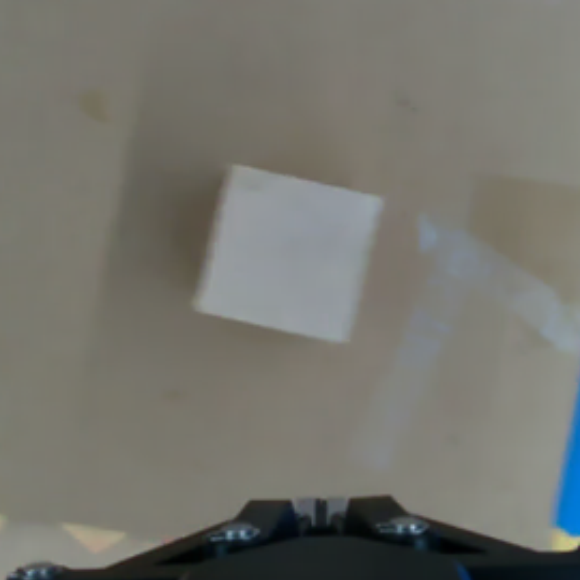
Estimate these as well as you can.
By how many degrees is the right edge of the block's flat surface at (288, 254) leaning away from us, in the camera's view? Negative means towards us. 1
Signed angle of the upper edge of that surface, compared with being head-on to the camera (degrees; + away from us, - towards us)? -3
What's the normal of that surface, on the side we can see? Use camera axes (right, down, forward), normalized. (0.01, 0.09, -1.00)
